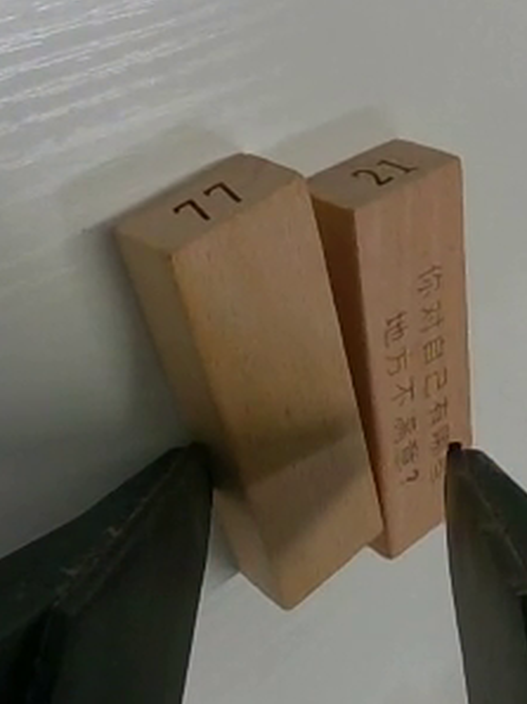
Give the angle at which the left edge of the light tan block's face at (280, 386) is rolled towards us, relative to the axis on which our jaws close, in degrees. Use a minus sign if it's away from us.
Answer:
42
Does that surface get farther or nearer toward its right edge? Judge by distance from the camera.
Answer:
Farther.
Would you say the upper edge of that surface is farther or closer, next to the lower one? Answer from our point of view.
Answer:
Closer.
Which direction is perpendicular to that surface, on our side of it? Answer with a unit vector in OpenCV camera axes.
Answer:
[0.60, 0.35, -0.72]
